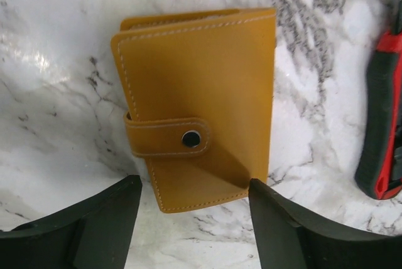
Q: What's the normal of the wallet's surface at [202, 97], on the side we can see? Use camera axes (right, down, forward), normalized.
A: [0.21, 0.43, -0.88]
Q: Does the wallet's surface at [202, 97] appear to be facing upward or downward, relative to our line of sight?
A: Downward
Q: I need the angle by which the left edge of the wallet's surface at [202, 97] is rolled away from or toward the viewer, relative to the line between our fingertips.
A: Toward the viewer by 13°
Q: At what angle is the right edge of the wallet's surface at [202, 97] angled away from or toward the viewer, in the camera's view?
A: Away from the viewer by 13°
